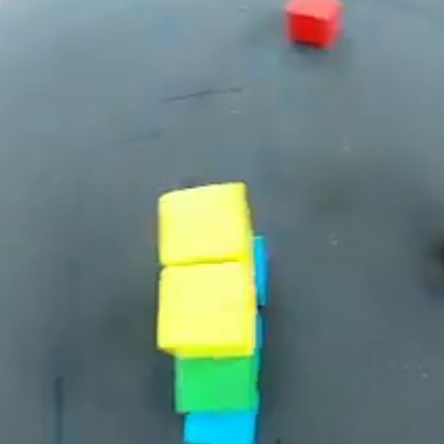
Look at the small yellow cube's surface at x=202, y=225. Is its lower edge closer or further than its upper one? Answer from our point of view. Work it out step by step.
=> Normal (right, down, forward): [-0.18, -0.44, -0.88]
Result: closer
